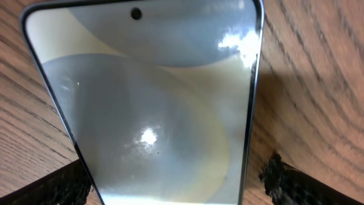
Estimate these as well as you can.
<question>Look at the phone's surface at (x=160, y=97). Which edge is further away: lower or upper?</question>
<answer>lower</answer>
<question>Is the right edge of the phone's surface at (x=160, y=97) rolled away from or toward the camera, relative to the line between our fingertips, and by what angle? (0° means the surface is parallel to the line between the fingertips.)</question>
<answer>away by 1 degree</answer>
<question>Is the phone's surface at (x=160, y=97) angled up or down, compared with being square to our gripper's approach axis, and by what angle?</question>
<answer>0 degrees</answer>
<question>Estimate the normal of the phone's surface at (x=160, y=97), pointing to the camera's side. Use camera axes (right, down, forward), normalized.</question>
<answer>x=0.00, y=0.45, z=-0.90</answer>
